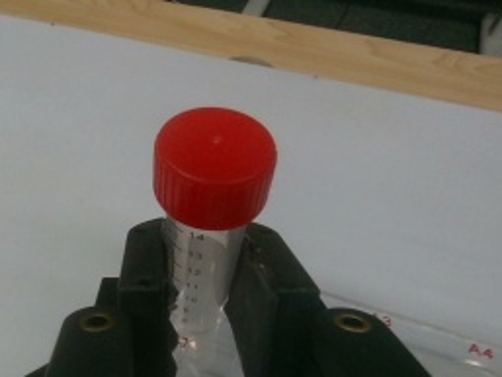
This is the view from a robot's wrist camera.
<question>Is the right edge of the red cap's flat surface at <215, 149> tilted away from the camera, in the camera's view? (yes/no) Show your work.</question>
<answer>Normal (right, down, forward): (0.19, -0.60, -0.77)
Result: Yes.</answer>
